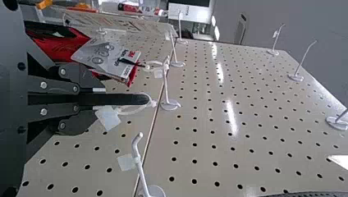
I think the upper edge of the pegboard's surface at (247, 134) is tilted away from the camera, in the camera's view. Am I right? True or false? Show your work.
Normal (right, down, forward): x=0.07, y=-0.79, z=-0.61
Result: True
